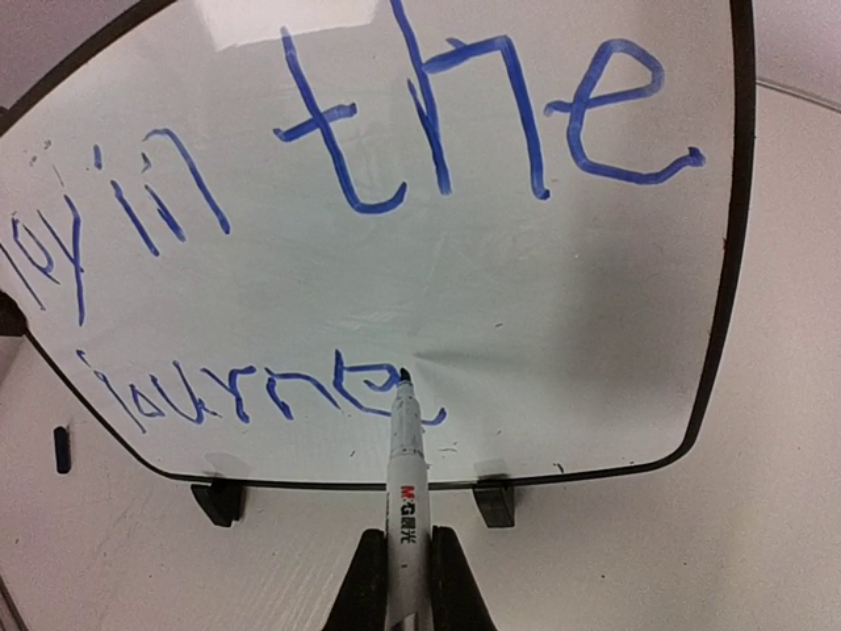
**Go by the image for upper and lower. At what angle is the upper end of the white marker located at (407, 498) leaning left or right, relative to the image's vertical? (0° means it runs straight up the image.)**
0 degrees

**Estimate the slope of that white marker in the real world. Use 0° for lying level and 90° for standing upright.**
32 degrees

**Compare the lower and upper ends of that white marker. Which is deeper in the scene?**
upper

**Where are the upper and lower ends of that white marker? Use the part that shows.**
(407, 368) and (408, 629)

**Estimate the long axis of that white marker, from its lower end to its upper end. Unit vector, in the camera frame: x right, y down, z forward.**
x=-0.03, y=-0.46, z=0.89

